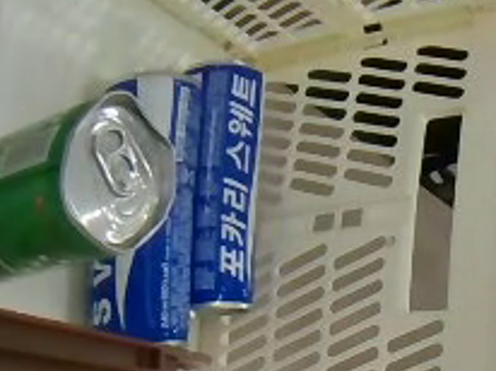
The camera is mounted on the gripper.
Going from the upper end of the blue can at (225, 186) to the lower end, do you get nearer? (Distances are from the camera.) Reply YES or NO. YES
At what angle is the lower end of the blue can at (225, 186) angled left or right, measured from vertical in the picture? 4 degrees left
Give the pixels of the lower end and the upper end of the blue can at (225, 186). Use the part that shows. (221, 310) and (237, 63)
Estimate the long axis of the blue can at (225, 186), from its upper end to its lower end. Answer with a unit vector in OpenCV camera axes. x=-0.02, y=0.98, z=-0.22
